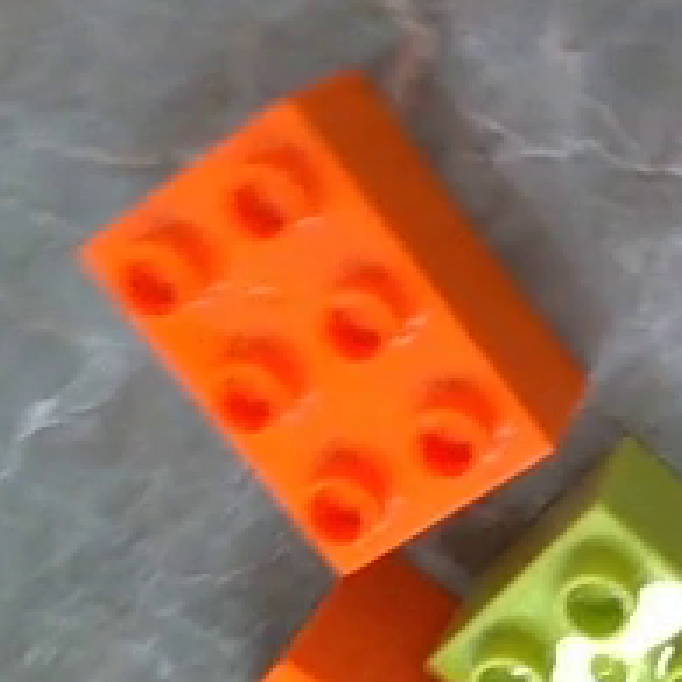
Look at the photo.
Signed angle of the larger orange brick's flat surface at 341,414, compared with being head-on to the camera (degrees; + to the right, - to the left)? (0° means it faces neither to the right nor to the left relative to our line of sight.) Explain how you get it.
Normal (right, down, forward): (-0.36, 0.33, -0.87)
Result: -23
